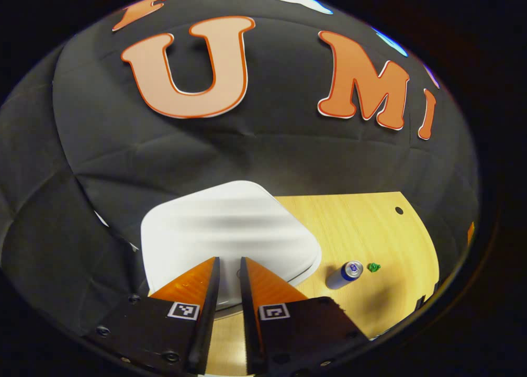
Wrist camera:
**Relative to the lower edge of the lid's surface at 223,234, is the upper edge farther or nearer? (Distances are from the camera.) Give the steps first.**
Normal (right, down, forward): (0.06, -0.77, -0.63)
Result: farther

